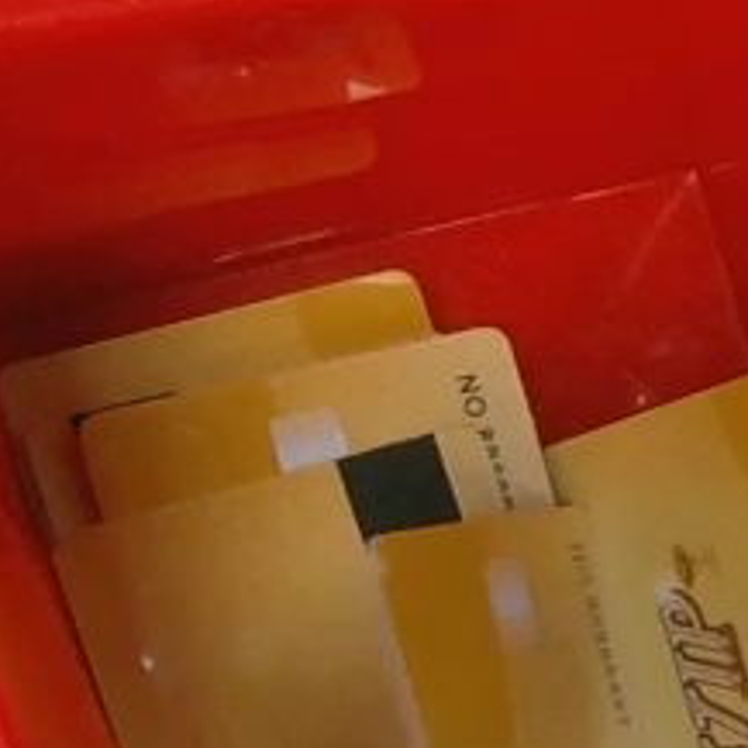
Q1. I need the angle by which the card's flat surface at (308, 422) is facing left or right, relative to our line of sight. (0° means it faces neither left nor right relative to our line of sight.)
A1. Left by 4 deg.

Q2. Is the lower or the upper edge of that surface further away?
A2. The upper edge.

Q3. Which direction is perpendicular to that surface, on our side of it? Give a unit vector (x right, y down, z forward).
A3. x=-0.03, y=-0.23, z=-0.97

